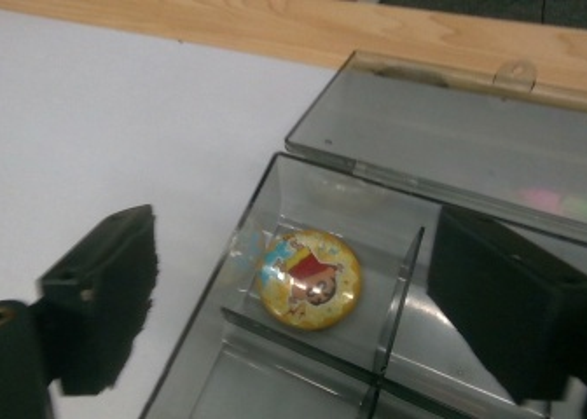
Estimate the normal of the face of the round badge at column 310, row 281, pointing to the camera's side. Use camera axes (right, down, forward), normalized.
(0.00, -0.52, -0.85)

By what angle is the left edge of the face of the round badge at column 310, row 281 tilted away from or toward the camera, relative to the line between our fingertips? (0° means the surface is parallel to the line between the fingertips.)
5 degrees away from the camera

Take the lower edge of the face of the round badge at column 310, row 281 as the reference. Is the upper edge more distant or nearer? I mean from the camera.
more distant

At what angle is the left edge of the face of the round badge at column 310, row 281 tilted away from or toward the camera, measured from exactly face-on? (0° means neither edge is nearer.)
3 degrees toward the camera

